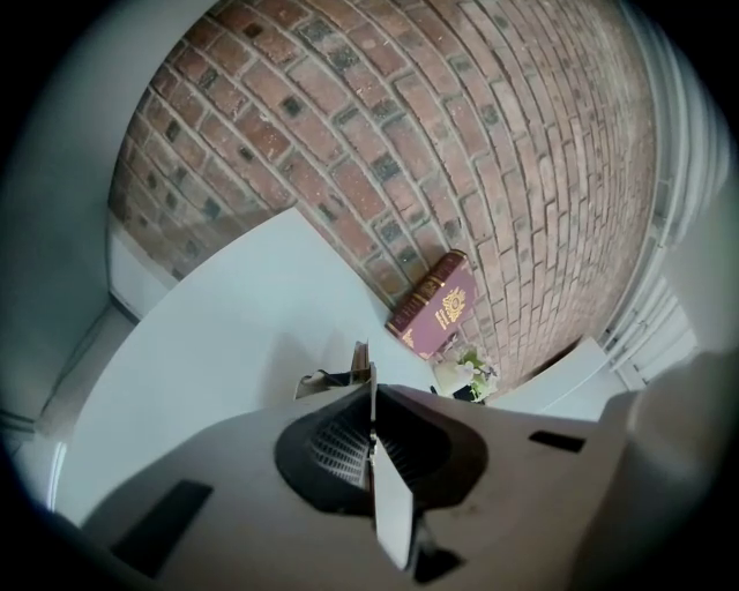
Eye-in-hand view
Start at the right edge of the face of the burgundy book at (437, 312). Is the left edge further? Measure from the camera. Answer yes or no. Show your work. Normal (right, down, forward): x=0.46, y=0.36, z=-0.81
Result: no
